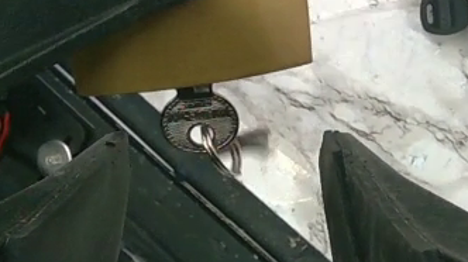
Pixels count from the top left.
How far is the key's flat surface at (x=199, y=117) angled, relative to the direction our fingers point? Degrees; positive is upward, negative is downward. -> 26
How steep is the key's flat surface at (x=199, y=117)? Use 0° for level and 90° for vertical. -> 31°
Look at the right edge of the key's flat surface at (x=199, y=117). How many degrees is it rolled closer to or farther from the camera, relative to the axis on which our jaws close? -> 3° farther
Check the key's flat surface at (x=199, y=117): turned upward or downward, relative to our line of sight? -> down
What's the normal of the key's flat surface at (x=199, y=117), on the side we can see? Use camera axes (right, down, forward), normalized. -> x=0.02, y=0.49, z=-0.87
